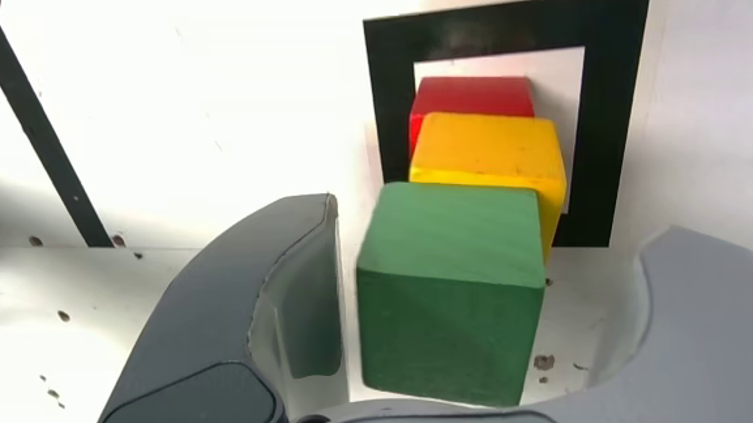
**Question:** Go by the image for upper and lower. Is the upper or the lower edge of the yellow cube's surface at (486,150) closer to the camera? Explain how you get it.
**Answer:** Normal (right, down, forward): (-0.01, -0.84, -0.55)
Result: Lower

